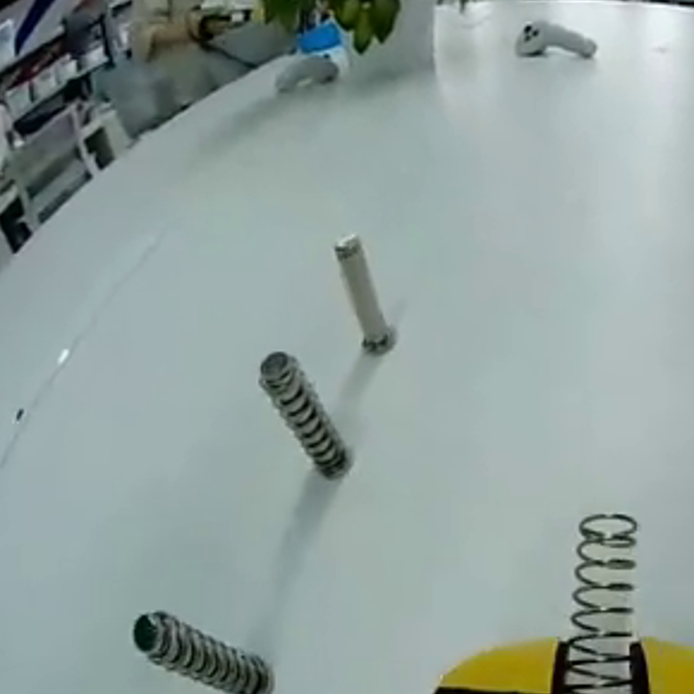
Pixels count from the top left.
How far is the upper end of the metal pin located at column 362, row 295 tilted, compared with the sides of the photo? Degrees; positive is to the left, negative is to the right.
19
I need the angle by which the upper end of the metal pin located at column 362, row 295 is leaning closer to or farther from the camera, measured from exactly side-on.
Closer by 36 degrees
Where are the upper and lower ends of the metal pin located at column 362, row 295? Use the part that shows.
column 344, row 237 and column 383, row 352
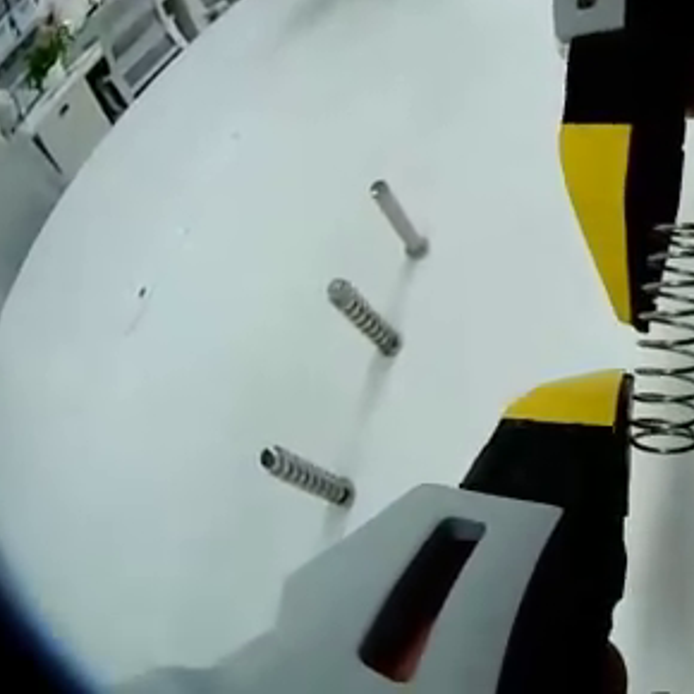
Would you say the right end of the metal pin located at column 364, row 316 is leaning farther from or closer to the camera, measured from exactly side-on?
Farther
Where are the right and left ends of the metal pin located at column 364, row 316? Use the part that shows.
column 399, row 348 and column 330, row 281
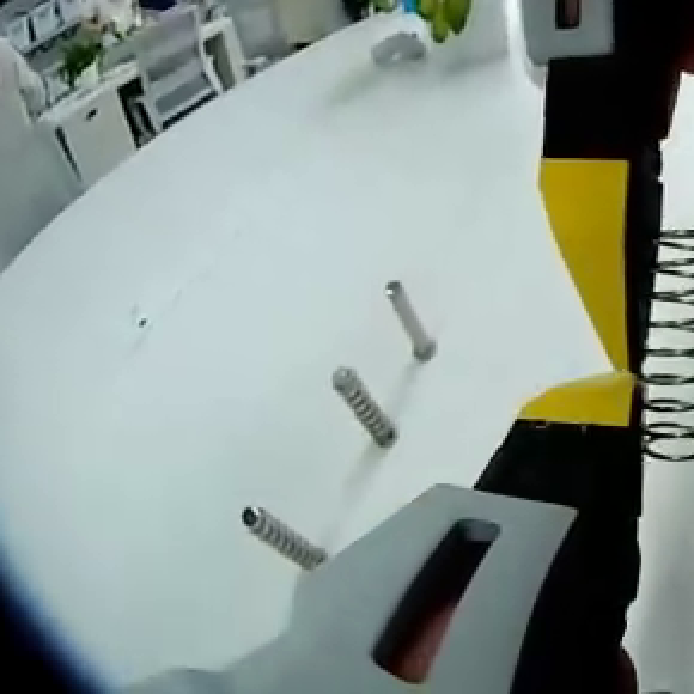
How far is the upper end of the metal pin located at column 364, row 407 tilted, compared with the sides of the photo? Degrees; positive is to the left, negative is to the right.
37
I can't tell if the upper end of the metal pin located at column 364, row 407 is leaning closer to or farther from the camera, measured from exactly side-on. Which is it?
Closer
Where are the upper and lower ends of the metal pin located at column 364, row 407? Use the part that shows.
column 337, row 370 and column 392, row 443
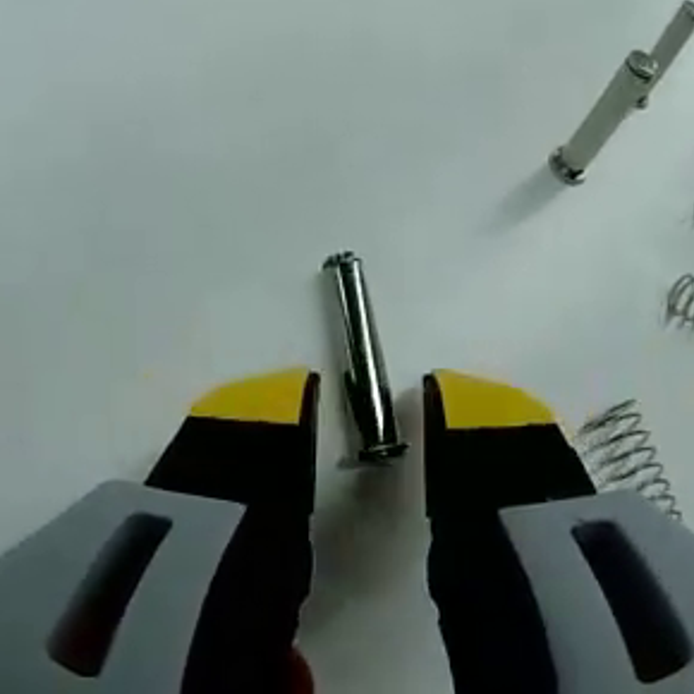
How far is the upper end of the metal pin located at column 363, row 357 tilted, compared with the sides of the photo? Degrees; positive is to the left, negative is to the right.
10
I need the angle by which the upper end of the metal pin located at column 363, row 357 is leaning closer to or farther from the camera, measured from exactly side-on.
Farther by 11 degrees
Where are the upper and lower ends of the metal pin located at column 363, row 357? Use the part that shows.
column 346, row 252 and column 382, row 462
